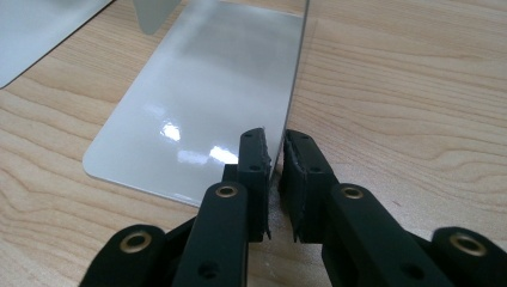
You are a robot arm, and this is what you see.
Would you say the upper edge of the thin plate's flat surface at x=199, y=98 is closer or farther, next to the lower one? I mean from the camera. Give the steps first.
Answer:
Normal (right, down, forward): (-0.03, -0.49, -0.87)
Result: Farther
